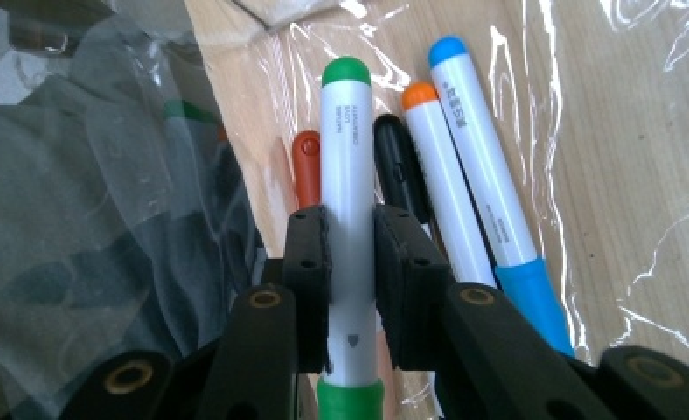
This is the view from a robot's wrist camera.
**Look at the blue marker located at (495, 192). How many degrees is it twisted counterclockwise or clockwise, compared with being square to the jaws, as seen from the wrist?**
20° counterclockwise

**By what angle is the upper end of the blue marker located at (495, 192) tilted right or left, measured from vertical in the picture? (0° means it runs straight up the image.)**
19° left

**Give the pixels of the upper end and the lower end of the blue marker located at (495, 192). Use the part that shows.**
(441, 39) and (552, 357)

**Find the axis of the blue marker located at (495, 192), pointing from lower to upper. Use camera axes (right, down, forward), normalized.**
x=-0.32, y=-0.95, z=0.02

